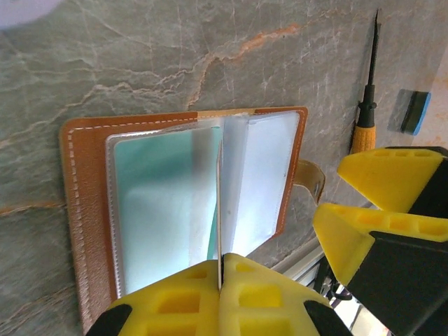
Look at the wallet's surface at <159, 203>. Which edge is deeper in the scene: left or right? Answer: Right
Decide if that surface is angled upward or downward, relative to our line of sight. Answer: Down
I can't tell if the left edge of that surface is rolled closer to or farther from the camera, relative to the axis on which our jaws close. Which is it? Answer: Closer
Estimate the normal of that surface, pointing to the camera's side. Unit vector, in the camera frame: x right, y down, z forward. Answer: [0.67, 0.30, -0.68]
